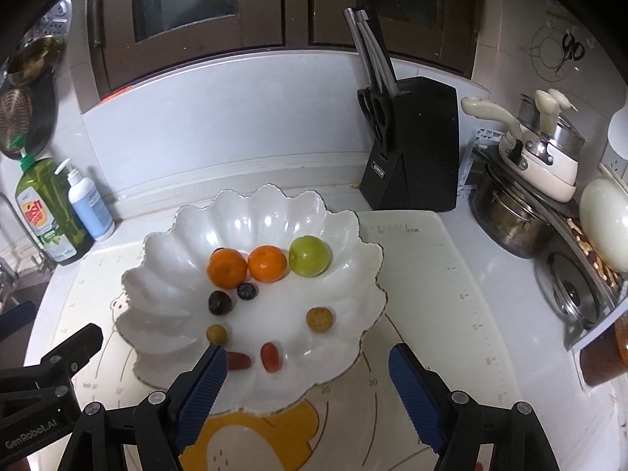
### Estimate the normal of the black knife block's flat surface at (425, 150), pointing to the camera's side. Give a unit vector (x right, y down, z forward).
[0.17, 0.68, -0.71]

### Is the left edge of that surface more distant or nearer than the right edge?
Nearer

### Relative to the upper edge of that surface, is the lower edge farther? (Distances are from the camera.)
Yes

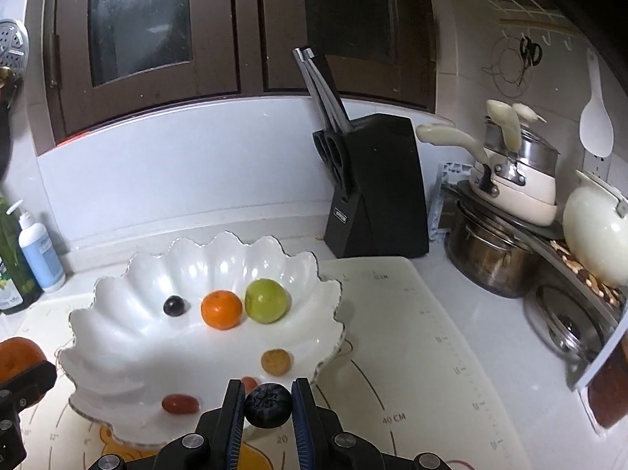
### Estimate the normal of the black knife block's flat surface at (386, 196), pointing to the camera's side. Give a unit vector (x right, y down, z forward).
[0.27, 0.45, -0.85]

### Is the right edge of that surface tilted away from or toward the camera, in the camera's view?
Away from the camera

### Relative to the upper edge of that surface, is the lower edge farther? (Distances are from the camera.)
Yes

